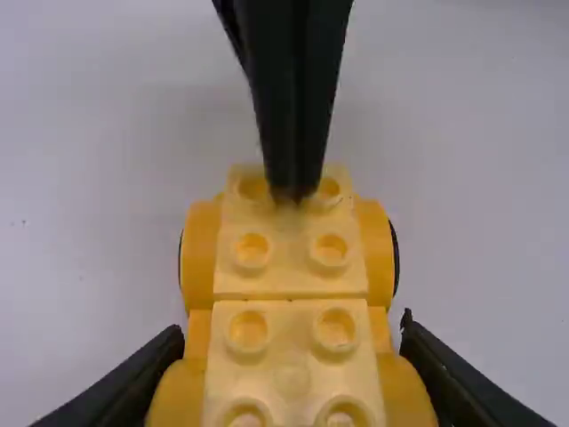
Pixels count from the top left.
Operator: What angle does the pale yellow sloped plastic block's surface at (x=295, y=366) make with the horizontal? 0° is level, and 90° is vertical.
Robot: 6°
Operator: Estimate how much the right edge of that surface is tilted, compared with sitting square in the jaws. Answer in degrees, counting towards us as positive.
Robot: 0
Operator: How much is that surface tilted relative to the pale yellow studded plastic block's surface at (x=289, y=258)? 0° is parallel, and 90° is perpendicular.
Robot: 1°
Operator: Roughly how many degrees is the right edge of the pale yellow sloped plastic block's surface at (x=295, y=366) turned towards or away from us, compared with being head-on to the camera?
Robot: 0°
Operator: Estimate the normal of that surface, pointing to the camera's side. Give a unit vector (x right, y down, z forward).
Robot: (-0.03, -0.53, -0.85)
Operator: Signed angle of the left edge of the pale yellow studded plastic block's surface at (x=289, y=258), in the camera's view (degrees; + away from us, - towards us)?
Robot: -1
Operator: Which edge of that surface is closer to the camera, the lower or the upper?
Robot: lower
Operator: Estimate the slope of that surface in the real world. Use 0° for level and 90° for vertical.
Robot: 5°
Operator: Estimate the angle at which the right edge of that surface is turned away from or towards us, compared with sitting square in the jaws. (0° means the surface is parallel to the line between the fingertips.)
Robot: 1° away
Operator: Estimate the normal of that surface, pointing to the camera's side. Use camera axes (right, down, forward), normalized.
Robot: (0.00, -0.54, -0.84)
